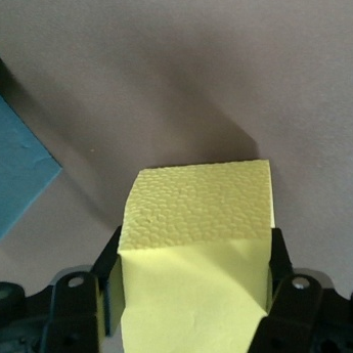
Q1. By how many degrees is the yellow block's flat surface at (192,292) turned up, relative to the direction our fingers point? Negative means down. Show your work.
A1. Normal (right, down, forward): [-0.12, 0.45, -0.89]
Fingers: [0.12, -0.25, 0.96]
Result: -12

